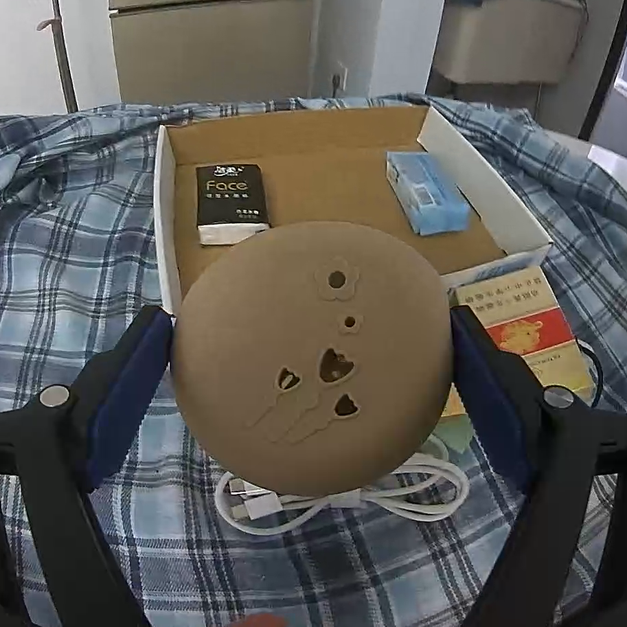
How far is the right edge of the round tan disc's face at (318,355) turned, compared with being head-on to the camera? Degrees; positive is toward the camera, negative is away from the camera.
1
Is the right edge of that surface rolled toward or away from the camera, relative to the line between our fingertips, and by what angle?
4° toward
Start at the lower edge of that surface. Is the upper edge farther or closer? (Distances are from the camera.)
farther
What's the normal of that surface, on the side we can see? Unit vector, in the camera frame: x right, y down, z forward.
(-0.03, -0.34, -0.94)
